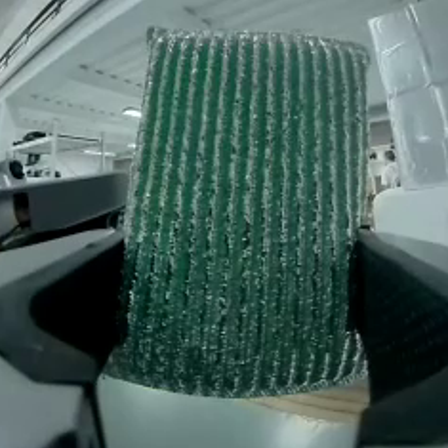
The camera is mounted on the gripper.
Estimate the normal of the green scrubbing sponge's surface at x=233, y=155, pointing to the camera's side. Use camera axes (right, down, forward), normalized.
[-0.09, 0.06, -0.99]

